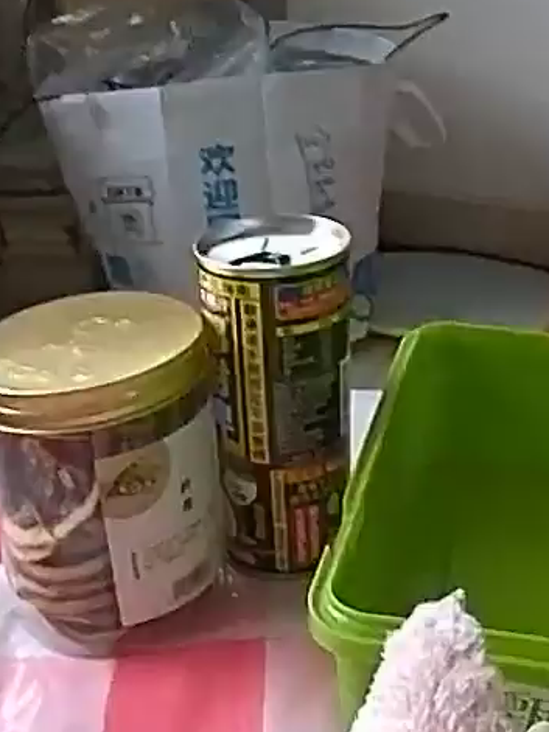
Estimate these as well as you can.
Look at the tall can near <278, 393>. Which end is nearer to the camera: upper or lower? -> the upper end
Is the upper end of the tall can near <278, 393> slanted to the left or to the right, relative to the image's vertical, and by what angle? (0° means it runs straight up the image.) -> to the left by 2 degrees
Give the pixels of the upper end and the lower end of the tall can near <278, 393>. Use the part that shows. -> <274, 216> and <283, 572>
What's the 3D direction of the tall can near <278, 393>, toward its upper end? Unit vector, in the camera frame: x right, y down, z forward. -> (-0.03, -0.90, -0.43)
